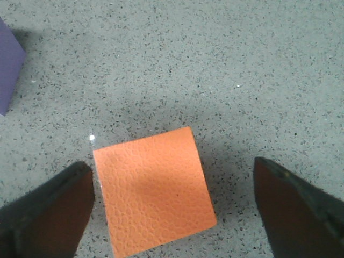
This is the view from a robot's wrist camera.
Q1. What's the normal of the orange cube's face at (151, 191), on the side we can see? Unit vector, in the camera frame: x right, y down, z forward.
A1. [0.11, -0.28, -0.95]

